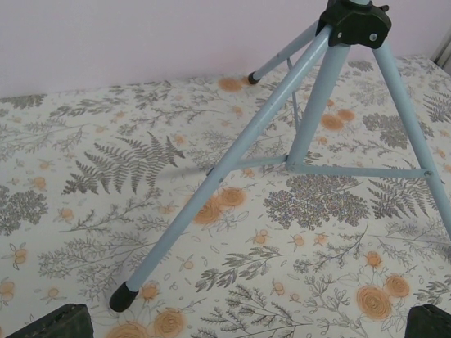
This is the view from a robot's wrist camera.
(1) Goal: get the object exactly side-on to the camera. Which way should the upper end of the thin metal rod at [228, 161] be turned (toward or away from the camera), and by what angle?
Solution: turn it 8° away from the camera
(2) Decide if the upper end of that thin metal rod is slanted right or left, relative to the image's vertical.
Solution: right
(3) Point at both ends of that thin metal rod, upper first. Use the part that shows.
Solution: [333, 29] and [128, 289]
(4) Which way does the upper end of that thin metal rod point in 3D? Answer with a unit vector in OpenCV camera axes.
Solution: x=0.62, y=-0.78, z=-0.13
